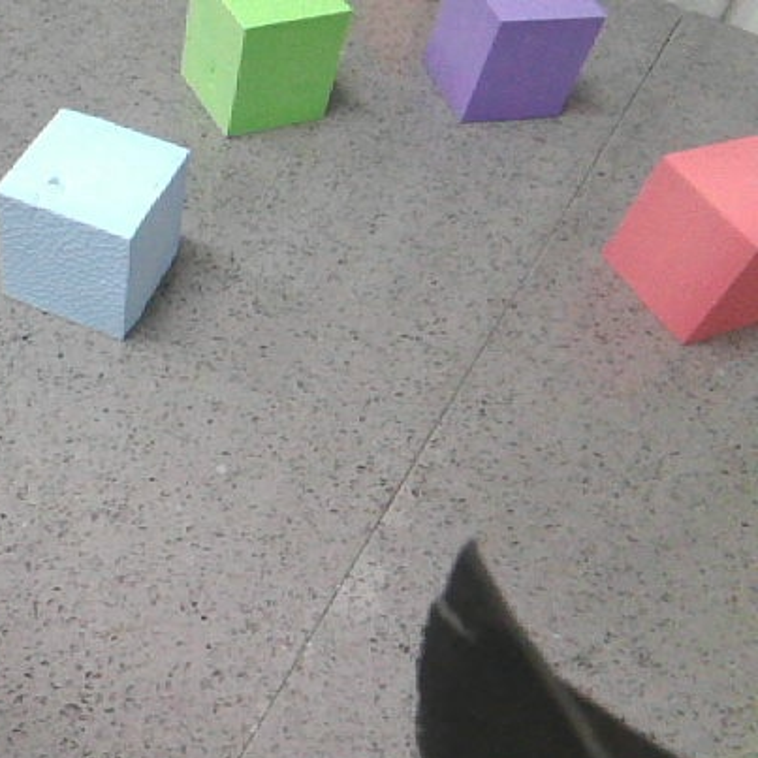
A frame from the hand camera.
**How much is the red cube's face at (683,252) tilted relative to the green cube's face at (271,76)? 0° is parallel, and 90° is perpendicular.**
87°

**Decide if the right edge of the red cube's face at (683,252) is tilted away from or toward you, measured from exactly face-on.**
toward

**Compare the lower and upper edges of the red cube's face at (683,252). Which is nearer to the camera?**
the upper edge

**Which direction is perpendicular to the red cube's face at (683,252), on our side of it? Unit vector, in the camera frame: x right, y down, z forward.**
[-0.85, 0.22, -0.48]

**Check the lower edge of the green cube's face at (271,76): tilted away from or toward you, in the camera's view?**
away

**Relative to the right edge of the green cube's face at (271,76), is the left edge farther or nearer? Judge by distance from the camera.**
nearer

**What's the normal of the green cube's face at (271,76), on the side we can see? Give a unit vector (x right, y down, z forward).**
[0.51, 0.74, -0.44]

